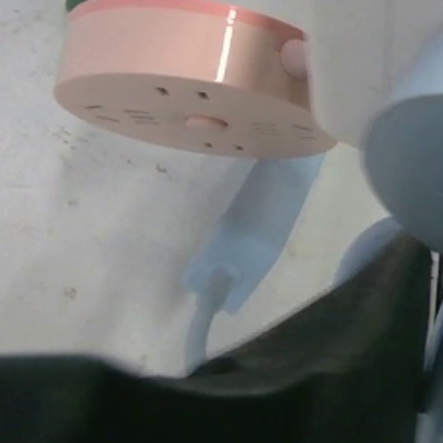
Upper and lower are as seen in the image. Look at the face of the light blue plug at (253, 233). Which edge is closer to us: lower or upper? Lower.
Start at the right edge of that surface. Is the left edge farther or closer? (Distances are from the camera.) Closer.
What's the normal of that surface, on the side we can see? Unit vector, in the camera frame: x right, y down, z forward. x=0.33, y=-0.38, z=-0.87
